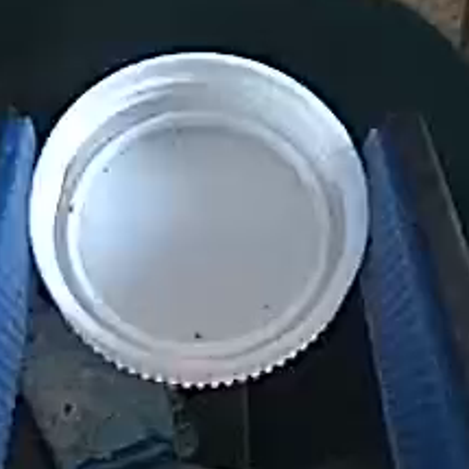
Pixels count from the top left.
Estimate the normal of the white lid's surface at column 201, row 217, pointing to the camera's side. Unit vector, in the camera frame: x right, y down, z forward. [0.04, -0.21, -0.98]
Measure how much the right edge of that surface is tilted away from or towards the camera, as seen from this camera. 1 deg away
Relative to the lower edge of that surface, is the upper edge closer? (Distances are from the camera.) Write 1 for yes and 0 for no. 0
